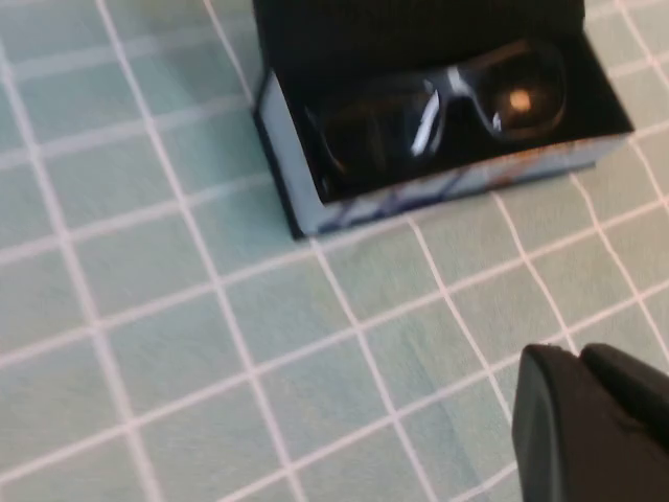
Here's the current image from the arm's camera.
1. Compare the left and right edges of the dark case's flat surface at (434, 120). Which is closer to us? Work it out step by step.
Normal (right, down, forward): x=0.26, y=-0.30, z=-0.92
Result: The left edge.
